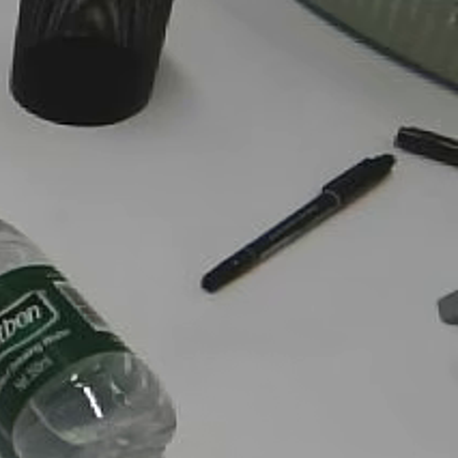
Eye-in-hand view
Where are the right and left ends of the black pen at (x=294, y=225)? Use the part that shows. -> (x=393, y=156) and (x=203, y=287)
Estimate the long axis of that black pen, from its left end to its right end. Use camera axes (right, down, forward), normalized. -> [0.59, -0.42, 0.69]
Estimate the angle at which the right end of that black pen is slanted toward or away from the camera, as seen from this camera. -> 46° away
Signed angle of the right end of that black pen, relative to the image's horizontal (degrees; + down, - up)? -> -35
